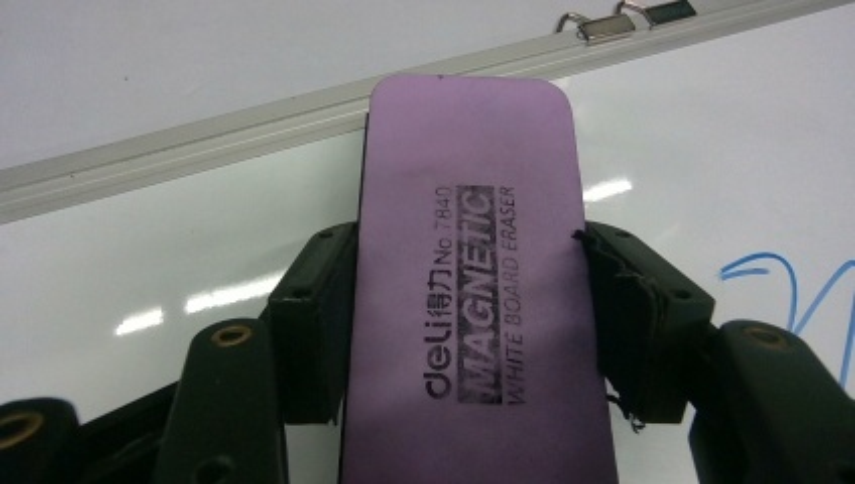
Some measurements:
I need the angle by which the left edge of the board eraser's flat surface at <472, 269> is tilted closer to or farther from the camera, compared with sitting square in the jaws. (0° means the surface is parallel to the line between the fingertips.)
3 degrees closer
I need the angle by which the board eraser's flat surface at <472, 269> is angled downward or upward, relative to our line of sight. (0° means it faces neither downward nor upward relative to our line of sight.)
18 degrees up
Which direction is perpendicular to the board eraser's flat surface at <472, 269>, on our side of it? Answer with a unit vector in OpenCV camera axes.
x=0.05, y=-0.36, z=-0.93
